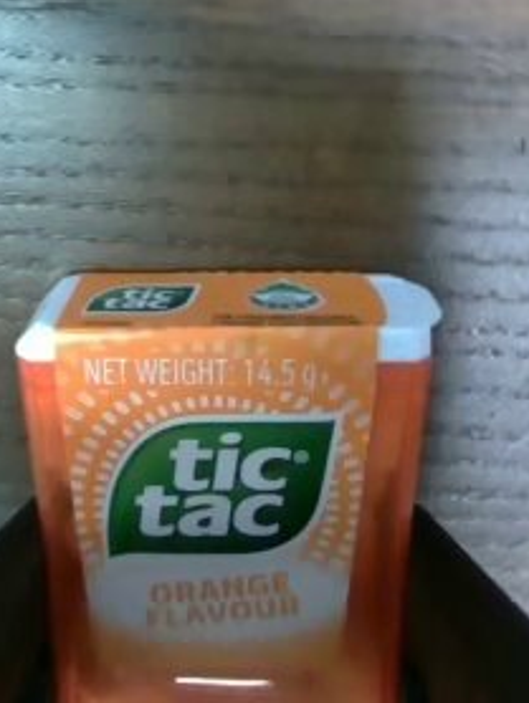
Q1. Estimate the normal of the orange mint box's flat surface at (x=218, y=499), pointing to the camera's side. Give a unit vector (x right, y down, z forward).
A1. x=0.06, y=0.33, z=-0.94

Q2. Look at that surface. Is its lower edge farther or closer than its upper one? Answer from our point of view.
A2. farther

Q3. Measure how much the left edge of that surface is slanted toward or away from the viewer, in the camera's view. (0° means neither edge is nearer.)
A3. 0 degrees

